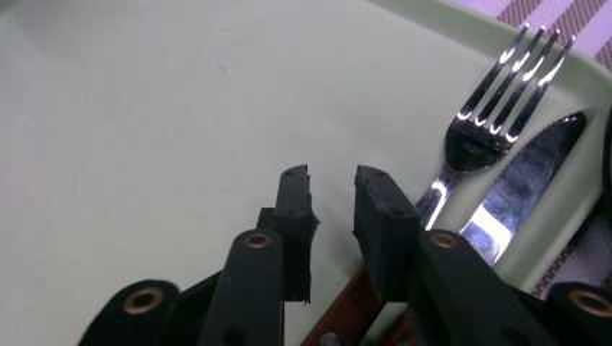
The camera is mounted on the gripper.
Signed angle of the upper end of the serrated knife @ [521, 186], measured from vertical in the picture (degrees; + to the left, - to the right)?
-35
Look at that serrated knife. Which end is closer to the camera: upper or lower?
lower
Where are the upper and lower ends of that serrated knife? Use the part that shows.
[576, 109] and [473, 253]
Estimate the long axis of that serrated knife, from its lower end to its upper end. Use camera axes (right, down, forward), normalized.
[0.66, -0.73, 0.19]
